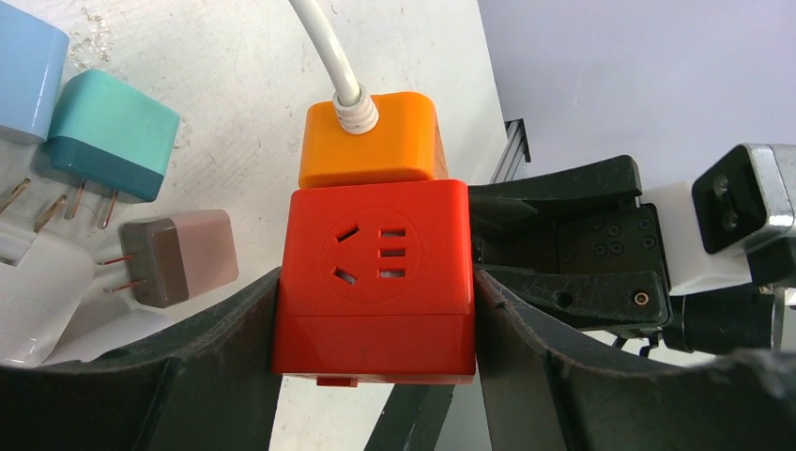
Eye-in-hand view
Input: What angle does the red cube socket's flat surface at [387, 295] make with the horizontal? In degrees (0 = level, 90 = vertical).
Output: 66°.
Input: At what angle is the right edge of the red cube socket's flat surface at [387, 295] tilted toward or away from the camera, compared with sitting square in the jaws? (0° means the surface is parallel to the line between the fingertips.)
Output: Toward the camera by 6°.
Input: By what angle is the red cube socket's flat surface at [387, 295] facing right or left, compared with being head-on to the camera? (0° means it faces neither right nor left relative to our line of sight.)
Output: Left by 7°.
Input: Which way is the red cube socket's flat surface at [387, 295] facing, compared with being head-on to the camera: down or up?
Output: Up.
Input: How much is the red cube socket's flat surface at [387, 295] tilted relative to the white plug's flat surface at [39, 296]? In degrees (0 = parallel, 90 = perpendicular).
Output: 65°.
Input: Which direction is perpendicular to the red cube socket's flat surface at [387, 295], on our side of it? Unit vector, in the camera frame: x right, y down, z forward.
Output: x=-0.10, y=-0.35, z=-0.93
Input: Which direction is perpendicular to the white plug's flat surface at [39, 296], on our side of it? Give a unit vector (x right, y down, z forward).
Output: x=0.84, y=-0.01, z=-0.54
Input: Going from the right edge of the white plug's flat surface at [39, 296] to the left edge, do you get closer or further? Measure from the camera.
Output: Closer.
